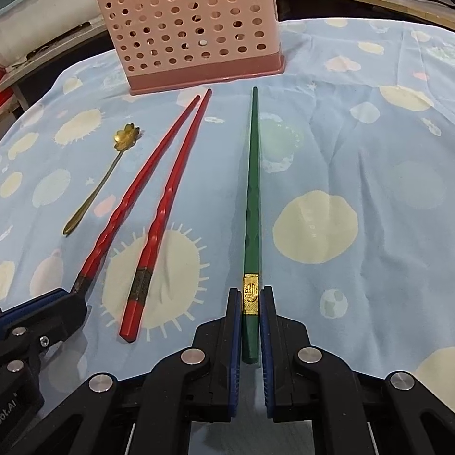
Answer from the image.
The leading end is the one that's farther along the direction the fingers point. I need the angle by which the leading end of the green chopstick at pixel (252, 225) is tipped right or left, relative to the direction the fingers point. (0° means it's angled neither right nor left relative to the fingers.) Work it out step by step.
Ends: upper (255, 87); lower (249, 363)
Axis, lower to upper (right, down, forward): x=0.07, y=-0.76, z=0.64
Fingers: x=0.08, y=-0.26, z=0.96
Result: right by 1°

